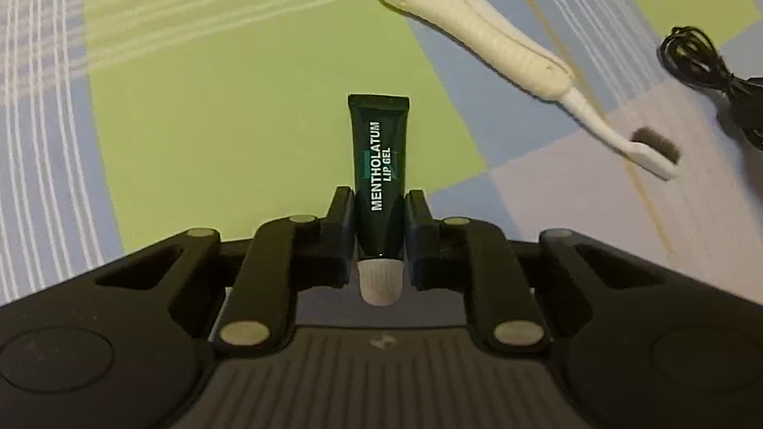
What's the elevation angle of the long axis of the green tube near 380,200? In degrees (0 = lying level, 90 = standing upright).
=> 16 degrees
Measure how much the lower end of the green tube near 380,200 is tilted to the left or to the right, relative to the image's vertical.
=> 0 degrees
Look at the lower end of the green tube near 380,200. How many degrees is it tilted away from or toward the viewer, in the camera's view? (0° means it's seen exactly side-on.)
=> Away by 5 degrees
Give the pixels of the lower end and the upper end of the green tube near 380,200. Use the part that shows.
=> 380,305 and 380,95
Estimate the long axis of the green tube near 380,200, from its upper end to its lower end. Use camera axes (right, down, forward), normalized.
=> (0.00, 0.99, 0.11)
